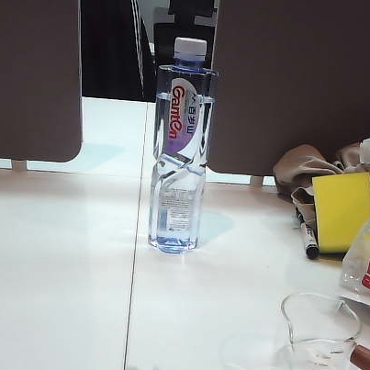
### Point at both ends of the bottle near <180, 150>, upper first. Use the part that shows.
<190, 38> and <172, 253>

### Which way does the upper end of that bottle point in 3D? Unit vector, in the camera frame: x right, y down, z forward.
x=0.09, y=-0.93, z=-0.35

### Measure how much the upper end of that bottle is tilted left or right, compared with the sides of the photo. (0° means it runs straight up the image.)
5 degrees right

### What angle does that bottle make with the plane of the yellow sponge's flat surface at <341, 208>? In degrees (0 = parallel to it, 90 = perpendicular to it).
45 degrees

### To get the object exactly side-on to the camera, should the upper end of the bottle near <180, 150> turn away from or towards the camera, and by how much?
Turn it 17 degrees away from the camera

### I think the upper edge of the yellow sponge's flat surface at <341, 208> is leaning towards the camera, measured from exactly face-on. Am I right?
No

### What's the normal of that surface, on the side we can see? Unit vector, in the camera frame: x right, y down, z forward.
x=-0.30, y=-0.47, z=-0.83

